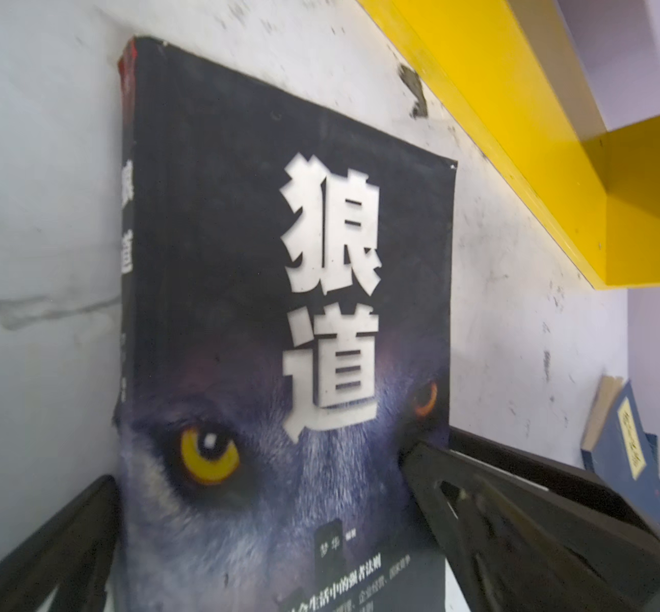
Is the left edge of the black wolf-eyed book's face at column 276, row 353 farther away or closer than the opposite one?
Closer

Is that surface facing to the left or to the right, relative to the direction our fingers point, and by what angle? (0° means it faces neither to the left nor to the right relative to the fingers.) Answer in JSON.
{"direction": "right", "degrees": 39}

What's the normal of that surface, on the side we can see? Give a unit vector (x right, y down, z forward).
(0.65, -0.03, -0.76)

